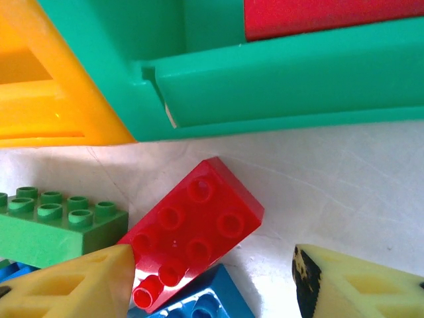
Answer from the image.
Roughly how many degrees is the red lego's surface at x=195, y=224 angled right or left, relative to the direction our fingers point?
left by 16 degrees
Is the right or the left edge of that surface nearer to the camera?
right
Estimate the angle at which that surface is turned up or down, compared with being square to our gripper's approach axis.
up by 22 degrees
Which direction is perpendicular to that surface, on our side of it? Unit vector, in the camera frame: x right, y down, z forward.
x=-0.26, y=0.07, z=-0.96
